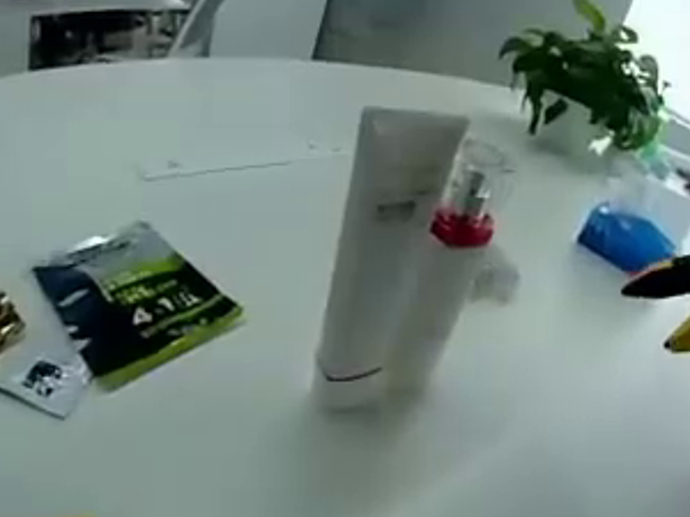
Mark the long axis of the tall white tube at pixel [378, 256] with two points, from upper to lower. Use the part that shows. [418, 105] and [341, 409]
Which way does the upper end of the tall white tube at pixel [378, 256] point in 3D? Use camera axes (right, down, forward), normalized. x=0.17, y=-0.84, z=-0.52
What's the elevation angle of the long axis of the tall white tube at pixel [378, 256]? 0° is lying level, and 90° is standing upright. 88 degrees
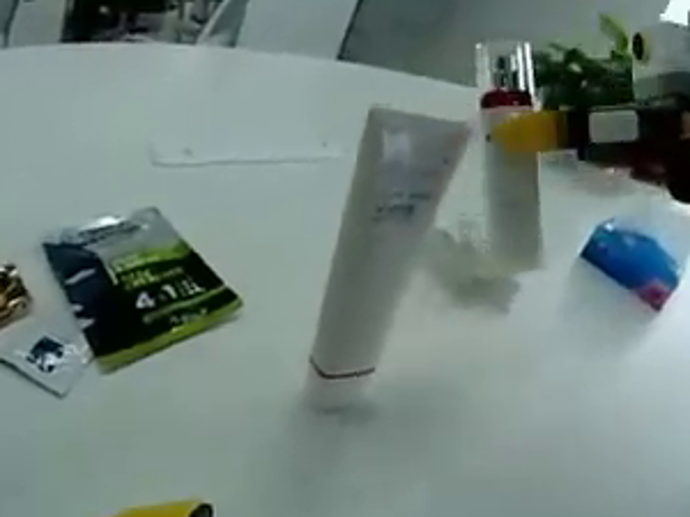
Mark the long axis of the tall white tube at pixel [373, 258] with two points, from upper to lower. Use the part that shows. [421, 108] and [333, 409]
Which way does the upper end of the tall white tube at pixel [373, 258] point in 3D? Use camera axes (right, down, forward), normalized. x=0.21, y=-0.83, z=-0.52
